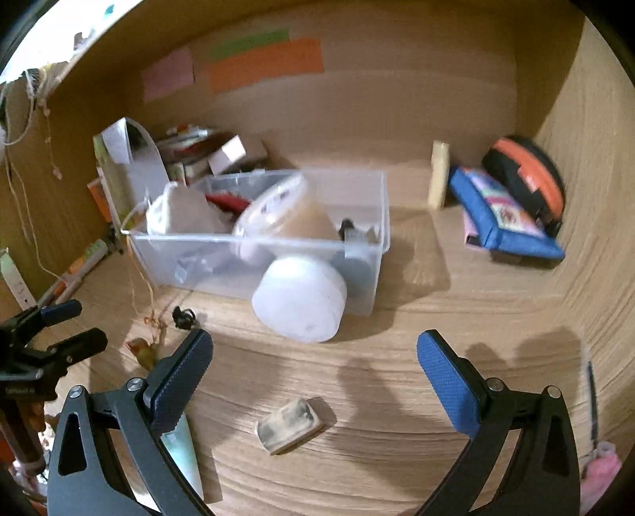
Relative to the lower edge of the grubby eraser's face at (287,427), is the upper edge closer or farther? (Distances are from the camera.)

Farther

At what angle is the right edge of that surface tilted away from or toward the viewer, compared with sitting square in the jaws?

Toward by 5°

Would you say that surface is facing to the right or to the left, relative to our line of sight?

Left

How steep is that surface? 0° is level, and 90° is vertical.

1°

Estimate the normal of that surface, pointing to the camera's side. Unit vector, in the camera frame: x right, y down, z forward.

(-0.08, -0.79, -0.61)

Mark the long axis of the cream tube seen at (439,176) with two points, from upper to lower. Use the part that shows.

(441,141) and (435,211)

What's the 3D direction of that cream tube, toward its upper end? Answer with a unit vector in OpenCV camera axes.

(-0.11, -0.78, -0.62)

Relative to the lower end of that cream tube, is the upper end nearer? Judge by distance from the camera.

Yes

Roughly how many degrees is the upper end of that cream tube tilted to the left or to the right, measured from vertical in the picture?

Right by 6°

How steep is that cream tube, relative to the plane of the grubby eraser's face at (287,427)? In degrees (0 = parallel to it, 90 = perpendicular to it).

88°

